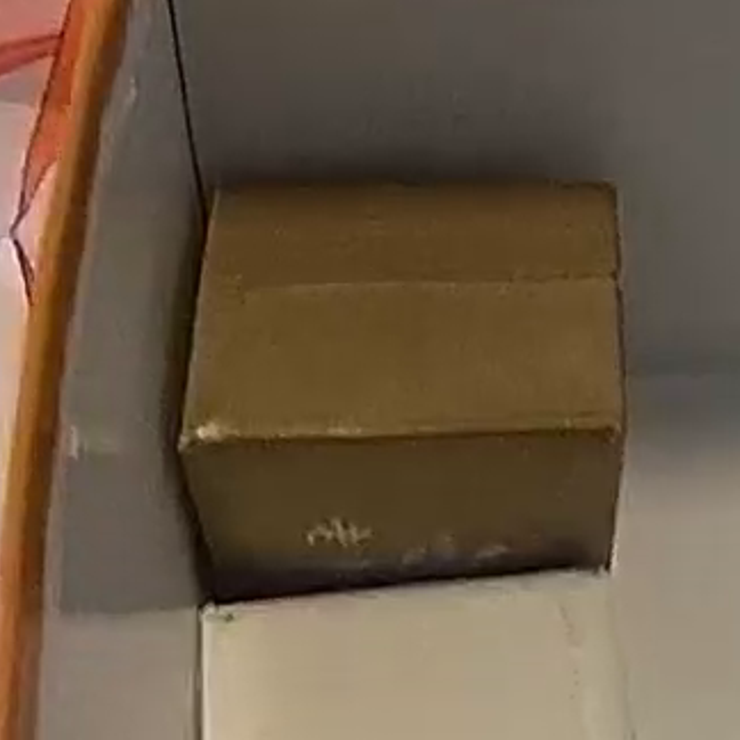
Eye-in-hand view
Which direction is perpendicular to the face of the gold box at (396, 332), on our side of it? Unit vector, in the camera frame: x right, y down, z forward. [-0.04, -0.56, -0.83]
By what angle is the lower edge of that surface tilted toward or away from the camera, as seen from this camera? 35° toward
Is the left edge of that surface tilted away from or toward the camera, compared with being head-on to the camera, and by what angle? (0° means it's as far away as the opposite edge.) 2° away
